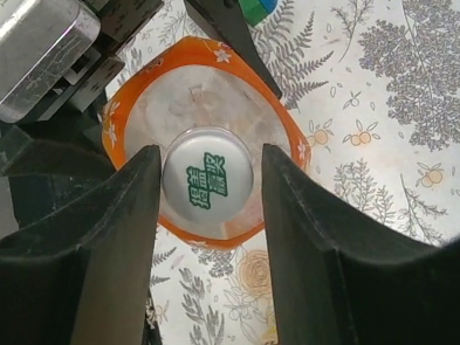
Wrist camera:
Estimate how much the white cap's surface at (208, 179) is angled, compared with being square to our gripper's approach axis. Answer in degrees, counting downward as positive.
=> -38
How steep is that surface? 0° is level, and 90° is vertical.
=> 32°
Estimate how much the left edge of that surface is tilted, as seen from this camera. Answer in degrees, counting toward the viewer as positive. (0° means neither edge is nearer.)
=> -3
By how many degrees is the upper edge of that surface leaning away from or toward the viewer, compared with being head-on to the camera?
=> 22° toward
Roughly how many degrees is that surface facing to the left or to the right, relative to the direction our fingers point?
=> 2° left
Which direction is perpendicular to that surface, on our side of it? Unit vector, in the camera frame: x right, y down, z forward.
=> x=0.00, y=0.36, z=-0.93
